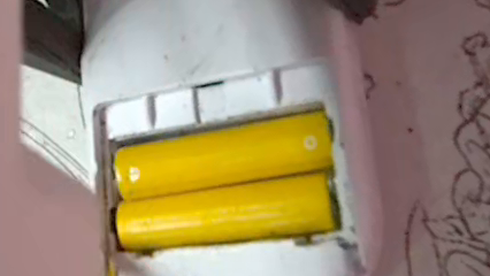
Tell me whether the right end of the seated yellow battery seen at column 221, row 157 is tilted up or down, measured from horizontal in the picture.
up
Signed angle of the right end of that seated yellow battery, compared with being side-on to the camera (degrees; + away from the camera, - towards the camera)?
-12
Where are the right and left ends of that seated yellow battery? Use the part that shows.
column 332, row 138 and column 115, row 176
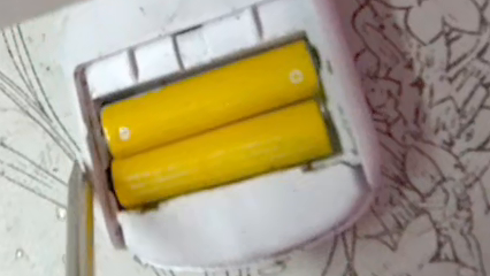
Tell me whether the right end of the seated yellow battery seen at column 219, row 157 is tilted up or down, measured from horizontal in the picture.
up
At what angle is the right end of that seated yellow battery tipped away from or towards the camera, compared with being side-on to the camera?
towards by 7 deg
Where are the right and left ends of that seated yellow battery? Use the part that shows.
column 328, row 122 and column 113, row 191
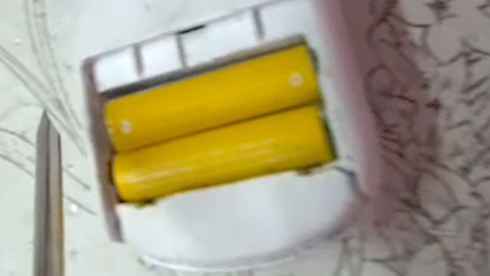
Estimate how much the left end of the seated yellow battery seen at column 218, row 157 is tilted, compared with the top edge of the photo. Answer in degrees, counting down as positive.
15
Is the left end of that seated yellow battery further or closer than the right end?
further
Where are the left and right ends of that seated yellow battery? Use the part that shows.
column 114, row 184 and column 327, row 129
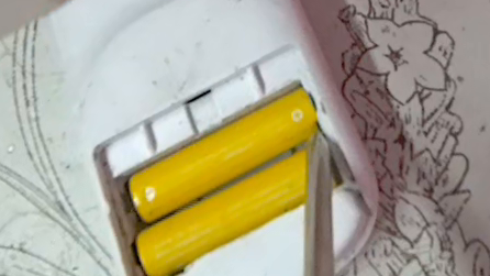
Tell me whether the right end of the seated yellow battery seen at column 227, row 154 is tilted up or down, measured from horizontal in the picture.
up
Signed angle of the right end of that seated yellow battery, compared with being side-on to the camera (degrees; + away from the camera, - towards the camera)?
-11
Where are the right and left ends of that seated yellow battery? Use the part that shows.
column 316, row 108 and column 133, row 202
